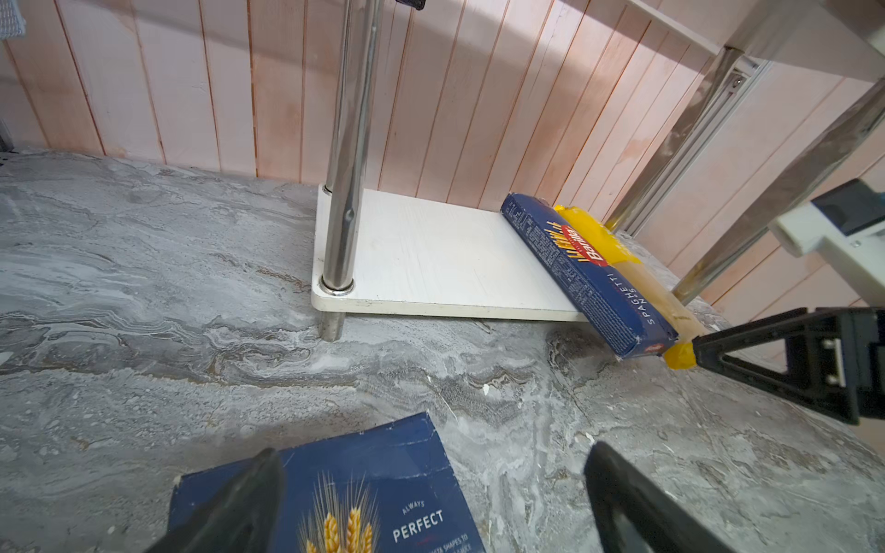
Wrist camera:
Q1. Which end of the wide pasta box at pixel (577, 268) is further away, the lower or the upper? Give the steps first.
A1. Ends: upper (510, 193); lower (656, 356)
Axis, lower to upper (right, down, forward): (-0.31, -0.65, 0.70)
Result: Upper.

